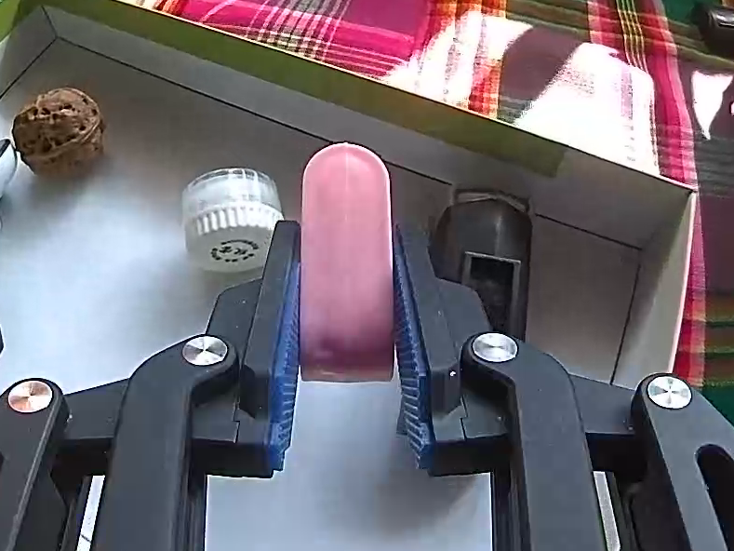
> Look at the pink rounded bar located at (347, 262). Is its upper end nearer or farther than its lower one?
Farther.
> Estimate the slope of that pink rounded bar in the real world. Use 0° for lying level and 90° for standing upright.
16°.
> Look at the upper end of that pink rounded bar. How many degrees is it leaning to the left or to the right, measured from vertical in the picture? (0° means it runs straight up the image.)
0°.
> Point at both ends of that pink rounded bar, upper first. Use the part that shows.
(348, 143) and (346, 381)
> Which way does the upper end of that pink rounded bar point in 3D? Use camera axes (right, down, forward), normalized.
x=0.00, y=-0.99, z=0.12
